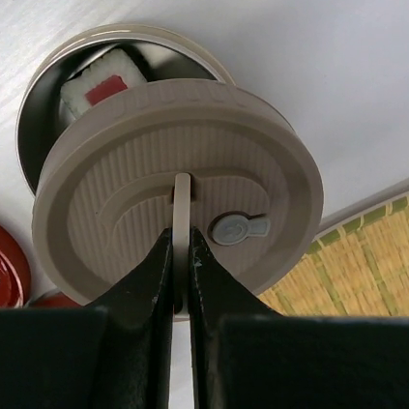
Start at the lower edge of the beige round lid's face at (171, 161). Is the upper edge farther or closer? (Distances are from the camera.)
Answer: closer
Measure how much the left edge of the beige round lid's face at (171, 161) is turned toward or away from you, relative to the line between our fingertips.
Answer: toward by 5 degrees
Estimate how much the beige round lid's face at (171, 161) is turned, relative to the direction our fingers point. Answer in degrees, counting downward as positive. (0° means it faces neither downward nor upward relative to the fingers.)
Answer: -18
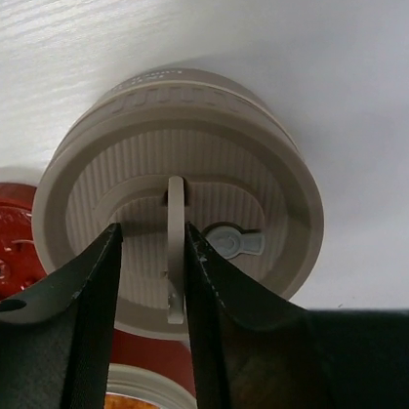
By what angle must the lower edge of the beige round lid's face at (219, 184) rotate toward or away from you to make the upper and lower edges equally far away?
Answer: turn it toward me by 28 degrees
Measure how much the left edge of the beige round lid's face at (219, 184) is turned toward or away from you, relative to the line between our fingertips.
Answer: away by 5 degrees
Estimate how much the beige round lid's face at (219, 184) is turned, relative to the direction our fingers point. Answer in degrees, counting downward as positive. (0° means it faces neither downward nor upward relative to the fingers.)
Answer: -23
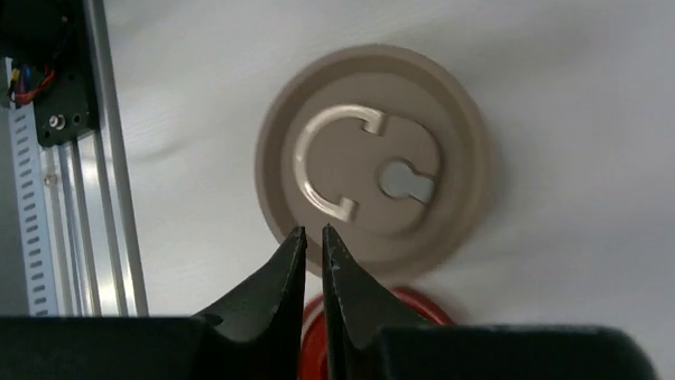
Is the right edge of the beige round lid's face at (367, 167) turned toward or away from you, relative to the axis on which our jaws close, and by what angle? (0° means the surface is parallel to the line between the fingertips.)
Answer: toward by 25 degrees
